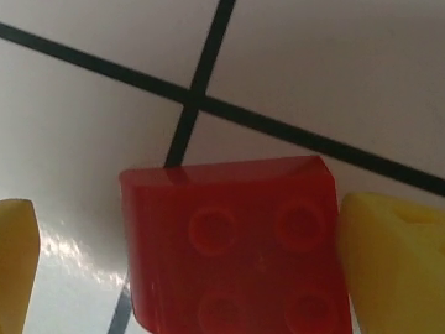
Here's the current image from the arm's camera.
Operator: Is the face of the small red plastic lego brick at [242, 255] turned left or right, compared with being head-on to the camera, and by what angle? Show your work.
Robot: Normal (right, down, forward): x=0.00, y=0.20, z=-0.98
Result: right by 2 deg
